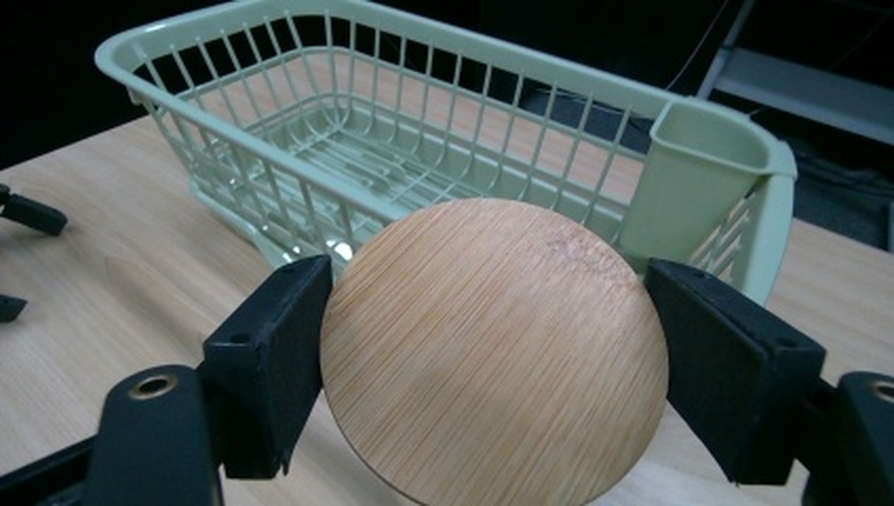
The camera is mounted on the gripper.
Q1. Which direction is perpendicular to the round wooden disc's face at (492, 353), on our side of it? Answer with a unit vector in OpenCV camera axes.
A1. [0.04, -0.42, -0.91]

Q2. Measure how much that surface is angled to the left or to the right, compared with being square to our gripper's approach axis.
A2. 2 degrees to the right

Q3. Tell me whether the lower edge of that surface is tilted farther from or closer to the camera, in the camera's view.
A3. closer to the camera

